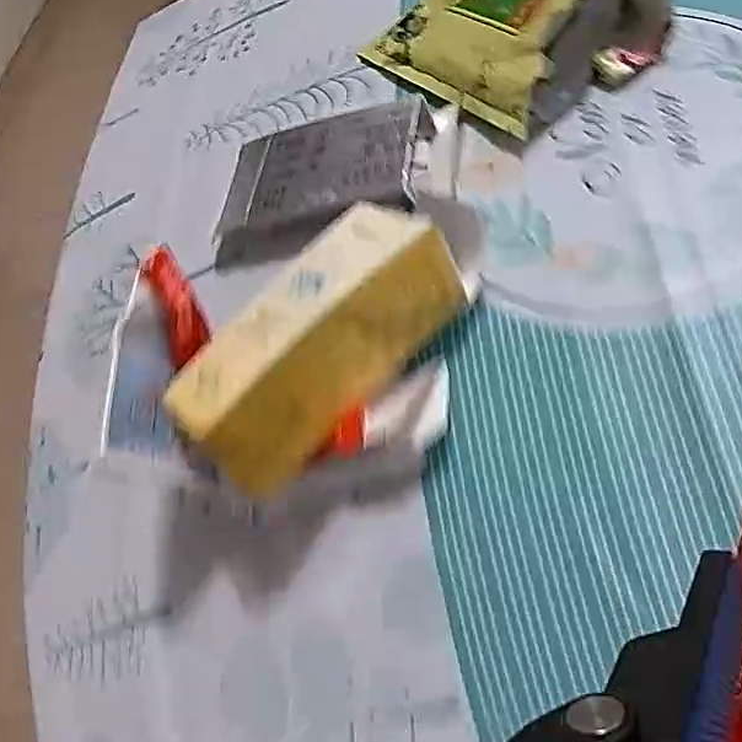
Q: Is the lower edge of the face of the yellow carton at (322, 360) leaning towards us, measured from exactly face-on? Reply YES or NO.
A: NO
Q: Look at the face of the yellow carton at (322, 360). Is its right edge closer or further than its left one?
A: further
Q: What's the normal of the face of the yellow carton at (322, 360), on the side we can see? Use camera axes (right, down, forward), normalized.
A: x=0.53, y=0.26, z=-0.81
